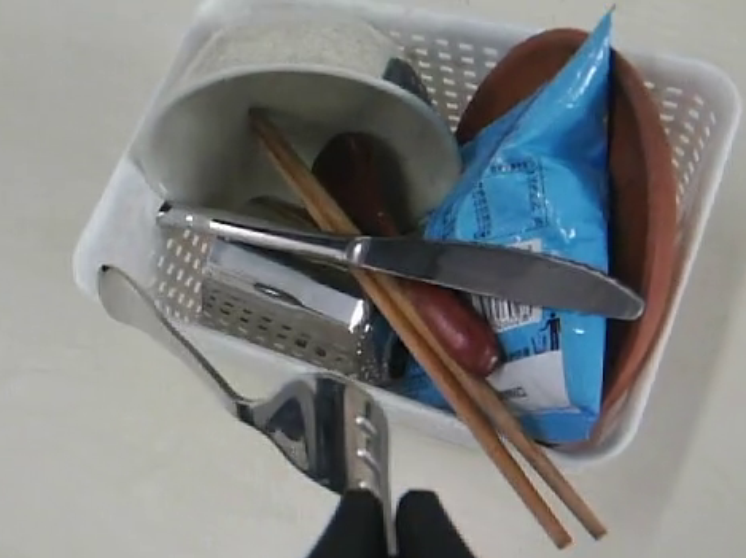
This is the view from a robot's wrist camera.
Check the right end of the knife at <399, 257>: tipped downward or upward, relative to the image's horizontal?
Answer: Down.
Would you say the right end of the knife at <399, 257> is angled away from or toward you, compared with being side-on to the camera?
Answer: Toward.
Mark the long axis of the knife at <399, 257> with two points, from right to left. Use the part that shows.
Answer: <644, 298> and <158, 216>
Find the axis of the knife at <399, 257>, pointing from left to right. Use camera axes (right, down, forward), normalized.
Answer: x=0.76, y=0.15, z=-0.63
